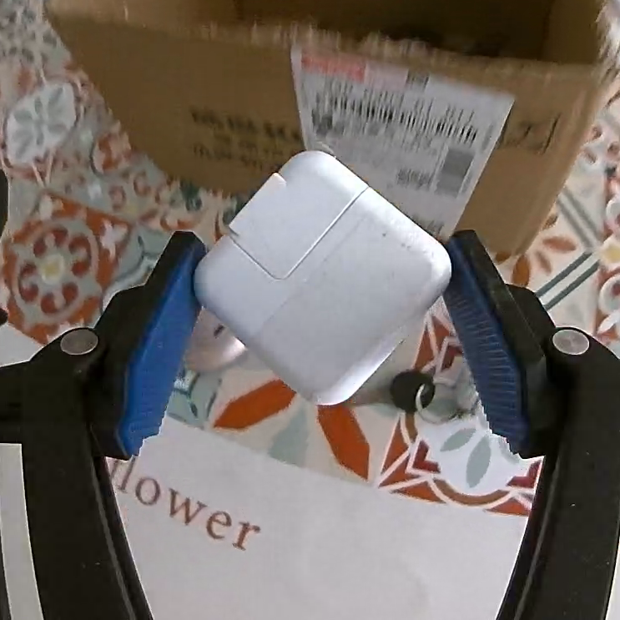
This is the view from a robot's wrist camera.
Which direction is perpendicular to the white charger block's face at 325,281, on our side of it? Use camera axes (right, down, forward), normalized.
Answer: (-0.13, 0.06, -0.99)
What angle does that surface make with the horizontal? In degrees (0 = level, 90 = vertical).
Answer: 19°
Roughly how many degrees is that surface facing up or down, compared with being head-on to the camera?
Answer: 0°
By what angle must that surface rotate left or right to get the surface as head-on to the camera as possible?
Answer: Turn it 6° right
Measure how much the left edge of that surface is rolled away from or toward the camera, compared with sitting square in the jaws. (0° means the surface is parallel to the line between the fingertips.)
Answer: 7° away from the camera
